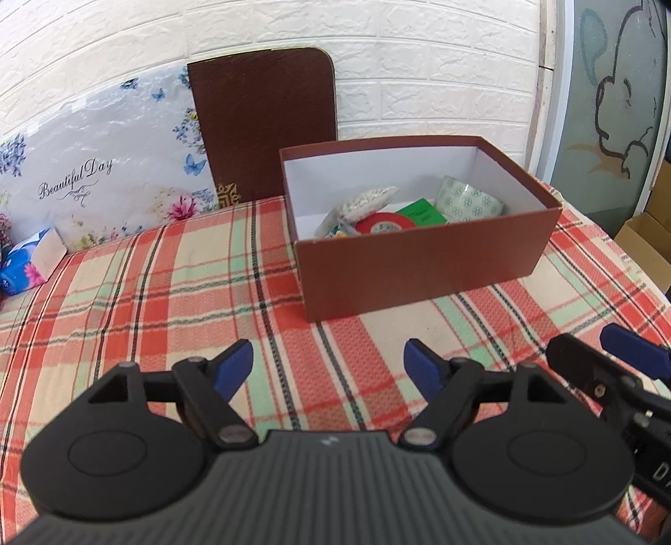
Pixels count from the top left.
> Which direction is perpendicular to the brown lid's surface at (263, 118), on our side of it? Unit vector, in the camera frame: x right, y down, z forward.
(0.27, 0.60, -0.76)
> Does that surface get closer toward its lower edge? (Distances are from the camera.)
no
